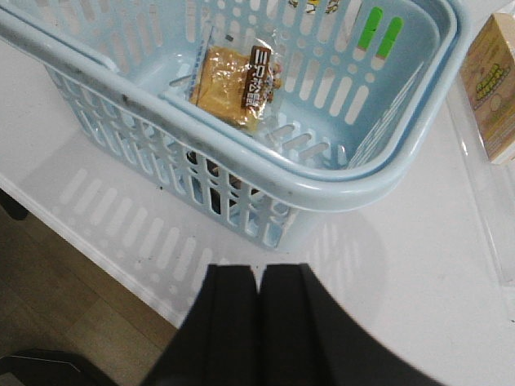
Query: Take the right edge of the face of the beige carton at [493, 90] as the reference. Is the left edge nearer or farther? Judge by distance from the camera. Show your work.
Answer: Normal (right, down, forward): x=-0.99, y=-0.06, z=-0.10
Result: Farther
